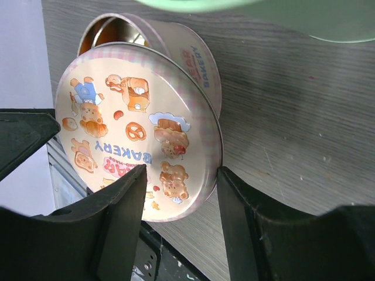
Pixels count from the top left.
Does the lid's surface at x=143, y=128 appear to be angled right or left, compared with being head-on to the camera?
left
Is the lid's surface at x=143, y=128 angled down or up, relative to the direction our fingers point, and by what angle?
up by 24 degrees
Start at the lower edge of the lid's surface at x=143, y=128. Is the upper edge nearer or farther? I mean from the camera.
nearer
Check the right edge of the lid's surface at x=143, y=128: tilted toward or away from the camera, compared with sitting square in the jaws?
toward
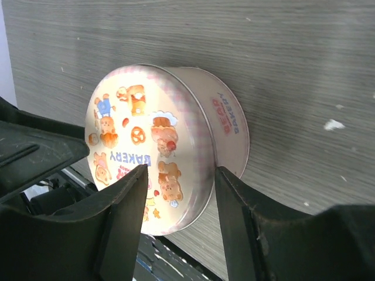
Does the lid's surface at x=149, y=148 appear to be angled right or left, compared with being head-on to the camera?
left
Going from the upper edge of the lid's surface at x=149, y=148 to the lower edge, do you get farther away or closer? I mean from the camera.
farther away
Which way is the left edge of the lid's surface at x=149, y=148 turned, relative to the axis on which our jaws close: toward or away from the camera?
away
